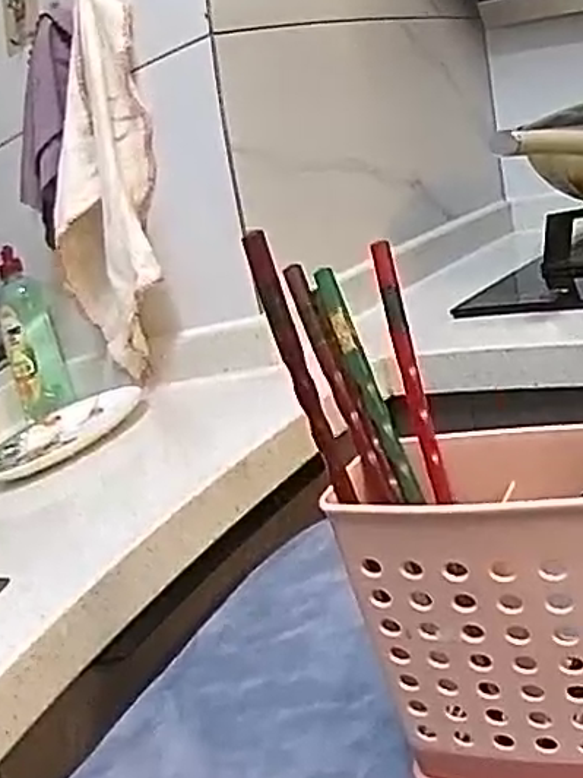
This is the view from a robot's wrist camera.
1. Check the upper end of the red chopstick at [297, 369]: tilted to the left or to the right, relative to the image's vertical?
left
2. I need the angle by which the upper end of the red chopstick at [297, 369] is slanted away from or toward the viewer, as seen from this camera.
9° toward
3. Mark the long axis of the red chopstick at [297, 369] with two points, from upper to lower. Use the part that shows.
[249, 230] and [352, 506]
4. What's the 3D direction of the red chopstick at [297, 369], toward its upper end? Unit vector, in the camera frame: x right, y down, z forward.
x=-0.39, y=-0.90, z=-0.17
